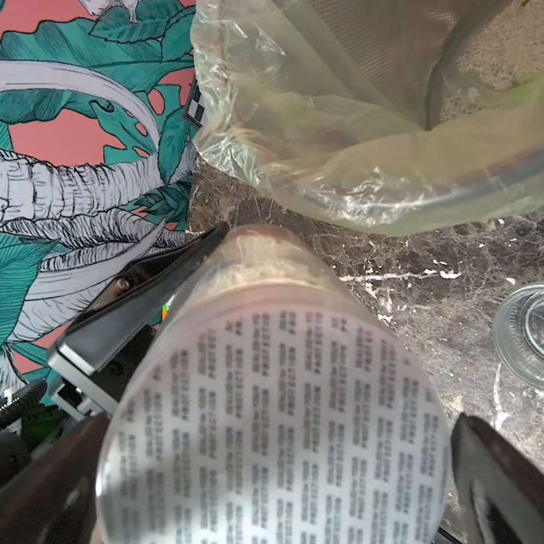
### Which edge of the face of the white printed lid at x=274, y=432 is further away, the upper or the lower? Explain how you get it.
Normal (right, down, forward): (0.08, 0.20, -0.98)
Result: the lower edge

